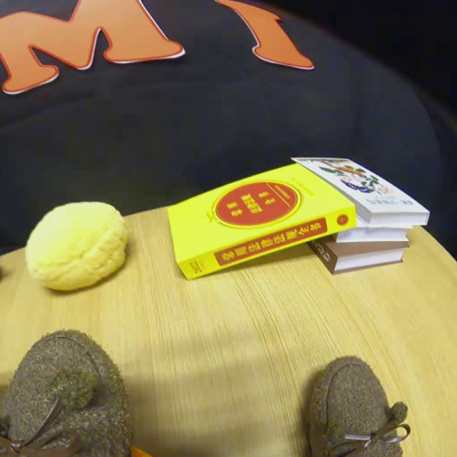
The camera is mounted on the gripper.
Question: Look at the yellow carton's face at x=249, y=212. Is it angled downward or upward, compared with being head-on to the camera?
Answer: Up.

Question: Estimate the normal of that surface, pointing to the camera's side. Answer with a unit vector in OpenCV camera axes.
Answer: [-0.33, -0.75, -0.58]

